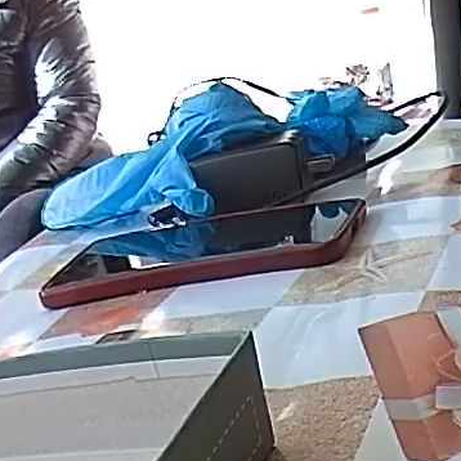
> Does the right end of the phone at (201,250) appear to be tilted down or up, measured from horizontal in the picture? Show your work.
Ends: right (366,227); left (39,286)
Result: Up.
